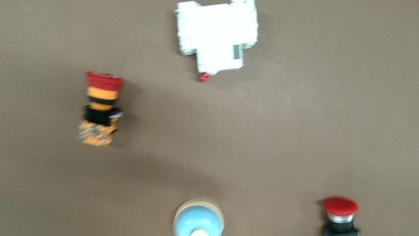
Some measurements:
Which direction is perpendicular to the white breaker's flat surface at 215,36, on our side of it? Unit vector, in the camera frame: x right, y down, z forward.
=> [0.04, 0.10, -0.99]
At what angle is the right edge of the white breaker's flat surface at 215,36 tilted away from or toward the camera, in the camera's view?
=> 3° away
